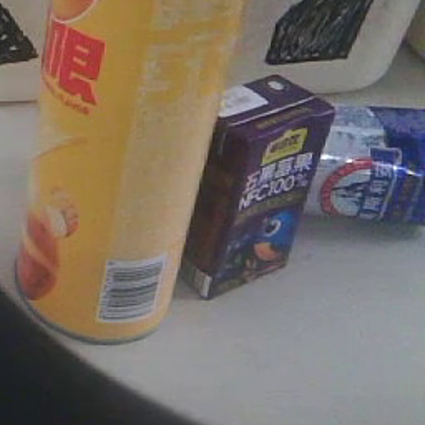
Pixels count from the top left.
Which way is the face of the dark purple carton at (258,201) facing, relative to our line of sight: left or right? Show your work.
Normal (right, down, forward): [0.59, 0.62, -0.51]
Result: right
